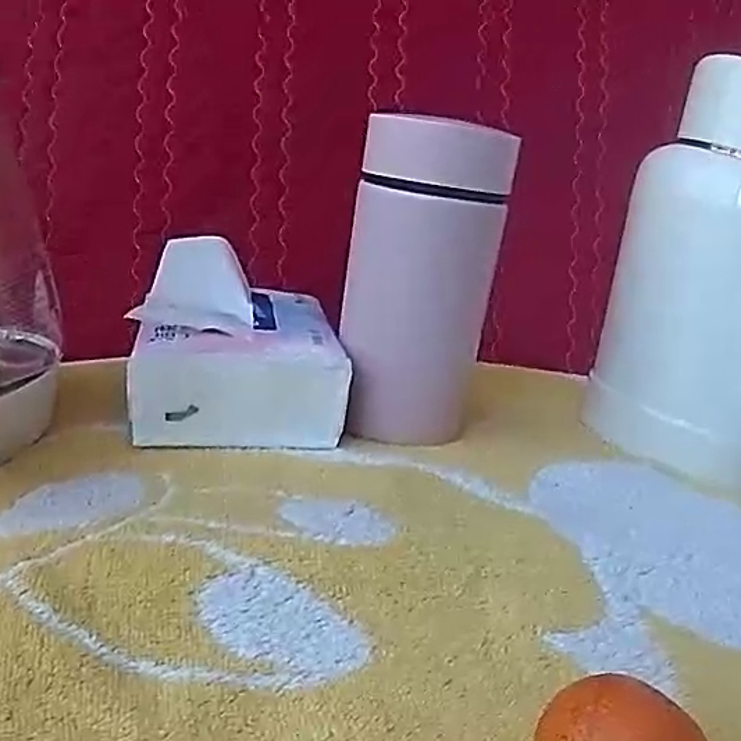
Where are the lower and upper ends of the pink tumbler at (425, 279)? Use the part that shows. (397, 443) and (453, 119)
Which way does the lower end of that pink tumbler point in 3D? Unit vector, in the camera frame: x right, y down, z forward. x=-0.13, y=0.94, z=0.32
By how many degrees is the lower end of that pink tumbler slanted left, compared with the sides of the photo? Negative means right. 10
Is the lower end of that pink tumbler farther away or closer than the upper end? Farther away.
